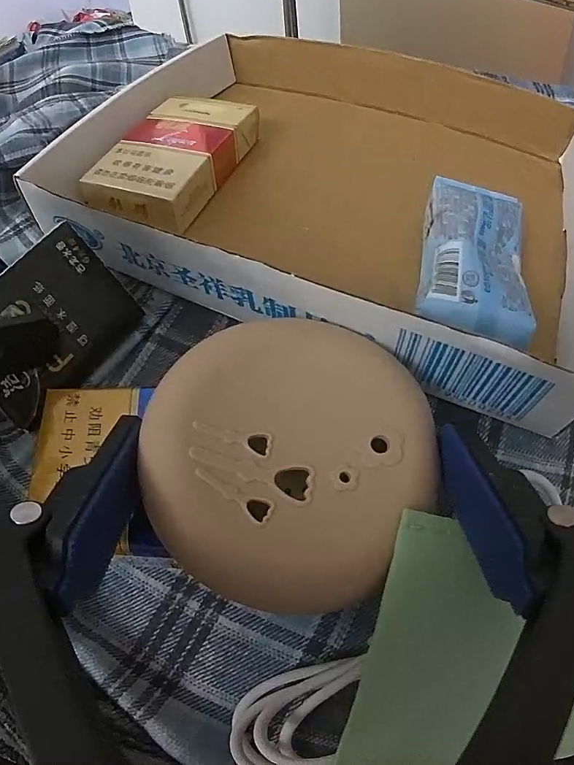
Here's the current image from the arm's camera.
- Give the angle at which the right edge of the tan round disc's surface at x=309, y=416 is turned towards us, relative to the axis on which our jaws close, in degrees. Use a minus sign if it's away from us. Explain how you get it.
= Normal (right, down, forward): x=0.12, y=-0.47, z=-0.88
Line between the fingertips: x=1.00, y=0.00, z=0.00
Result: -7
